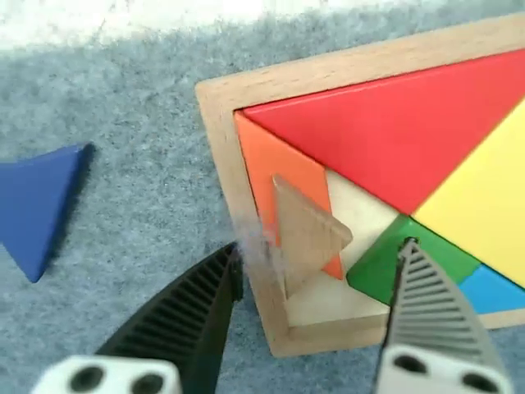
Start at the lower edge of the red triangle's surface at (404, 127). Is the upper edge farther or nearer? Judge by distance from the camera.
Nearer.
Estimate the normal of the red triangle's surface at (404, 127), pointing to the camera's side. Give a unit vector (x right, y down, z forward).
x=-0.02, y=0.41, z=-0.91
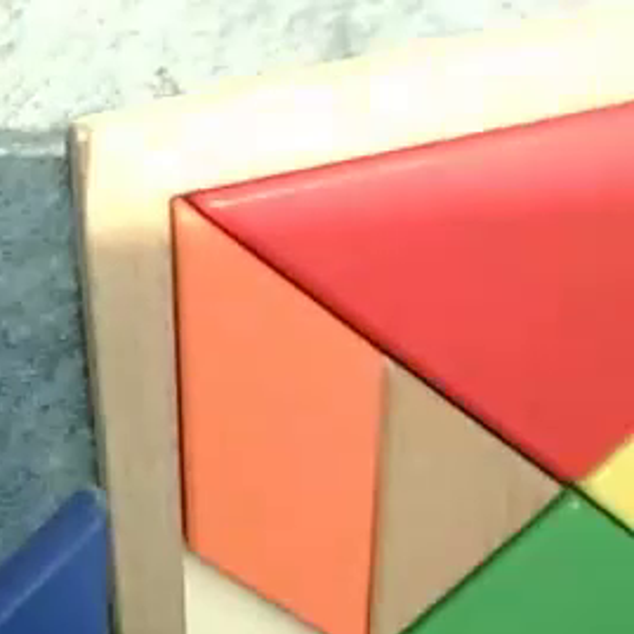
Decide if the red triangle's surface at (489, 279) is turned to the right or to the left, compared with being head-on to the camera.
Right.
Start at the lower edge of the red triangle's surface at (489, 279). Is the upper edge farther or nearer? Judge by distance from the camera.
Nearer.
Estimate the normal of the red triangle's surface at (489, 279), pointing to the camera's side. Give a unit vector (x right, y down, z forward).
x=0.33, y=0.31, z=-0.89
